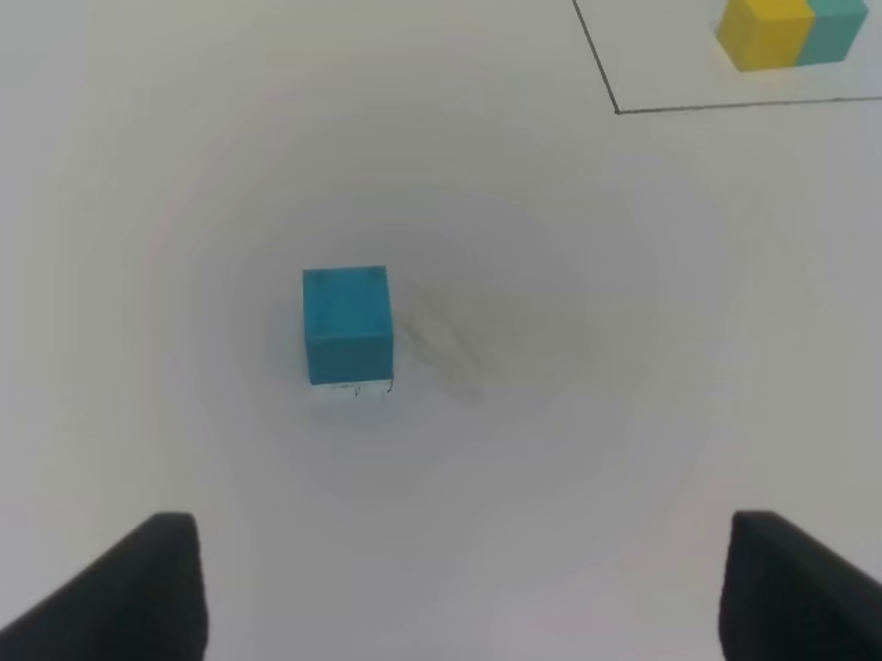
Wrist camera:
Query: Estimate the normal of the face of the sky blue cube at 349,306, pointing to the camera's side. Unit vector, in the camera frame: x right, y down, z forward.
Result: (0.04, -0.54, -0.84)
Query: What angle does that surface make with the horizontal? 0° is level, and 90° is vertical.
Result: 2°
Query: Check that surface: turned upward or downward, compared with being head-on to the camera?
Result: upward
